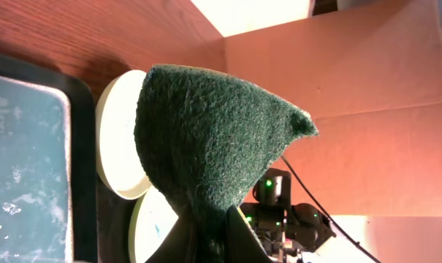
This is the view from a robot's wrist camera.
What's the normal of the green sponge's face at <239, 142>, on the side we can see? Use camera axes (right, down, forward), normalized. x=0.24, y=0.01, z=-0.97
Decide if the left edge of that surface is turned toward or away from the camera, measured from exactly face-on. toward
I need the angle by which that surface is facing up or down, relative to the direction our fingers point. up by 25 deg
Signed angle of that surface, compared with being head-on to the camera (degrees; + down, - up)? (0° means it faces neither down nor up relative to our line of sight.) 3
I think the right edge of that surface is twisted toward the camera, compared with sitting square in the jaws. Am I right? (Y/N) N
